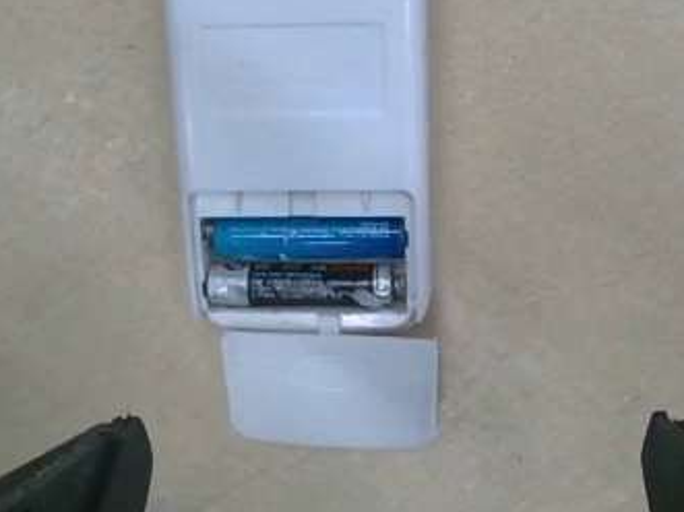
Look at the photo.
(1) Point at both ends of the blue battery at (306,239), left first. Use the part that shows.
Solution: (205,240) and (406,239)
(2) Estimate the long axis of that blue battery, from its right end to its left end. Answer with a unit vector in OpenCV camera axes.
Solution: x=-0.99, y=0.00, z=0.12
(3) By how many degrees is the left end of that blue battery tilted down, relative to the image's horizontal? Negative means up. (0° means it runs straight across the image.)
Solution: 0
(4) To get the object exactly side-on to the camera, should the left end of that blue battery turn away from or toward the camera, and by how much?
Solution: turn it toward the camera by 9 degrees
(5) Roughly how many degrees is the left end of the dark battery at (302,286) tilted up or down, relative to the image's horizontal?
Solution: 0 degrees
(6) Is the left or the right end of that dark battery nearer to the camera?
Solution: the right end
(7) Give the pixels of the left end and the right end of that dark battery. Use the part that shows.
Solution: (205,285) and (397,286)
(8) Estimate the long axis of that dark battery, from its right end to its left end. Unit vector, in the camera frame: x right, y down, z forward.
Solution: x=-0.99, y=0.00, z=0.17
